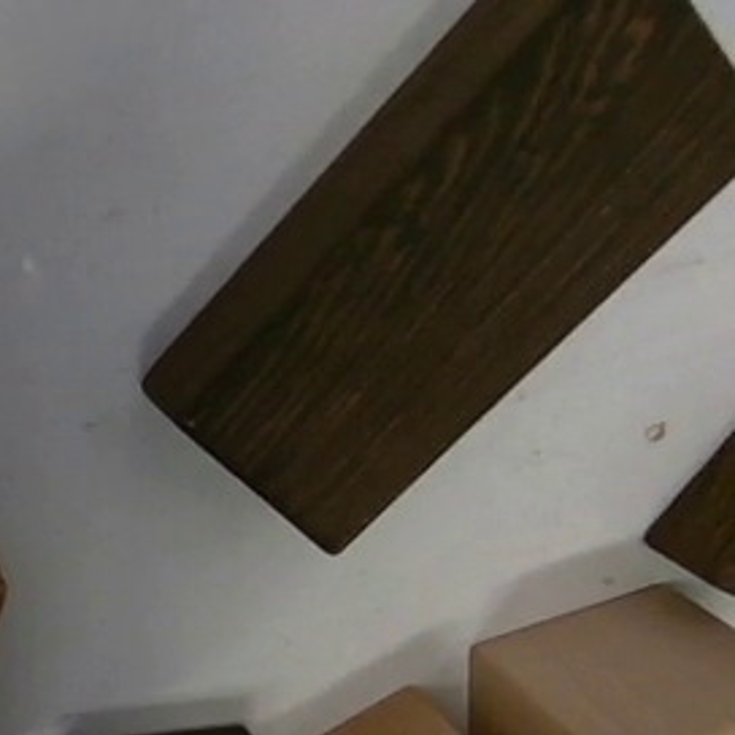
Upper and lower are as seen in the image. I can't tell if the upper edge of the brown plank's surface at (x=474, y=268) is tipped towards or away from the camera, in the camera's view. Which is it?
Towards.
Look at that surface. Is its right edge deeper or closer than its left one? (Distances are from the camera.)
Deeper.
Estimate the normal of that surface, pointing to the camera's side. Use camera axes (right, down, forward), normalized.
x=0.46, y=0.31, z=-0.83
